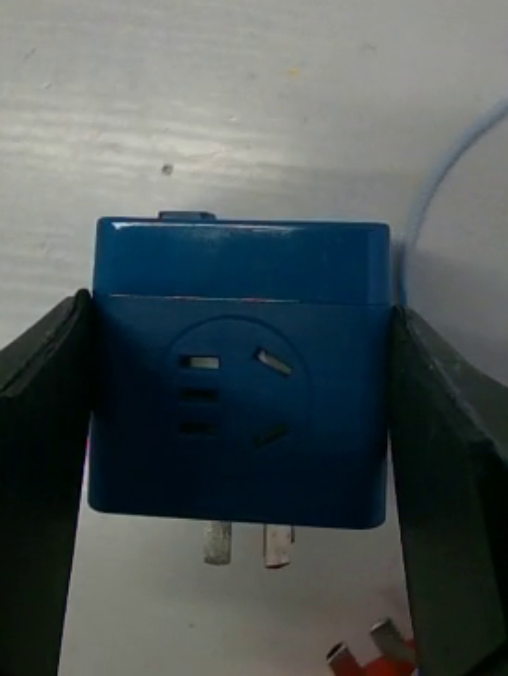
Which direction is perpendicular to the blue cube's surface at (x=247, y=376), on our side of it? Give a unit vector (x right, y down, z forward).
x=-0.13, y=0.08, z=-0.99
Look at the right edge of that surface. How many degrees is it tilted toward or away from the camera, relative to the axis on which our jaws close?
toward the camera by 5 degrees
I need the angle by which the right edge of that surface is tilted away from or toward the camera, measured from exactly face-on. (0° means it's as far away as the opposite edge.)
toward the camera by 8 degrees
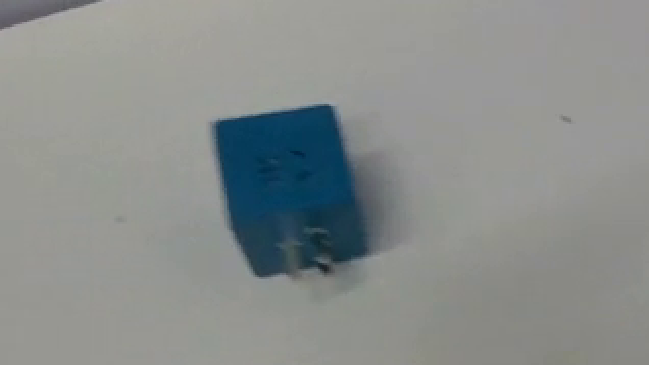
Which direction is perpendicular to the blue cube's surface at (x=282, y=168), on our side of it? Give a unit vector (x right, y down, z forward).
x=-0.13, y=-0.52, z=-0.85
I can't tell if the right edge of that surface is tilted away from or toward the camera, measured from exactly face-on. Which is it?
toward the camera
